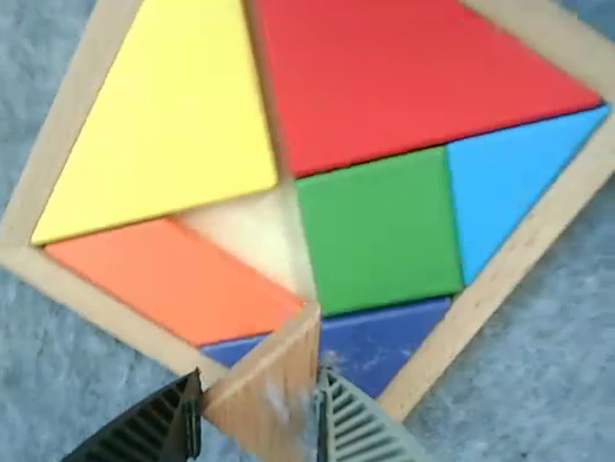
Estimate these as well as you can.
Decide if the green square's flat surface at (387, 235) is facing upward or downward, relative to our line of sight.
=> down
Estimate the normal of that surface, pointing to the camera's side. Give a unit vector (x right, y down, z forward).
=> [-0.04, 0.25, -0.97]
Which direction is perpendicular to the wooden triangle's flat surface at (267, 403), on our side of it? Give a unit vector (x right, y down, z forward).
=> [0.13, 0.32, -0.94]
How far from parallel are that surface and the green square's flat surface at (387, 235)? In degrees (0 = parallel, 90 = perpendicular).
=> 11 degrees
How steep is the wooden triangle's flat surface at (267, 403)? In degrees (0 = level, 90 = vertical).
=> 10 degrees
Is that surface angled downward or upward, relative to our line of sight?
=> down
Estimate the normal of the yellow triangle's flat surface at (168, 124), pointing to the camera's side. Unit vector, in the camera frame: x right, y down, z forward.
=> [-0.03, 0.24, -0.97]
